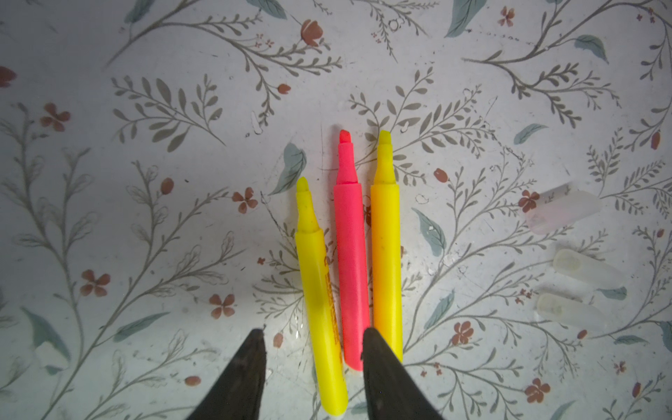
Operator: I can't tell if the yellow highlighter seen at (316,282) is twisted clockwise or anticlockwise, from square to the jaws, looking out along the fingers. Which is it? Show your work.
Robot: Ends: upper (300,177); lower (336,416)
Axis, lower to upper (right, down, forward): x=-0.15, y=-0.98, z=-0.11
Fingers: x=-0.09, y=-0.46, z=0.89
Result: Anticlockwise.
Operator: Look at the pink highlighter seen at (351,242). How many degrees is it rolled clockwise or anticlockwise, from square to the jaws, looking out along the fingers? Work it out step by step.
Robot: Ends: upper (344,130); lower (358,370)
Axis, lower to upper (right, down, forward): x=-0.07, y=-0.99, z=-0.10
Fingers: x=-0.09, y=-0.46, z=0.89
Result: Anticlockwise by 5°.
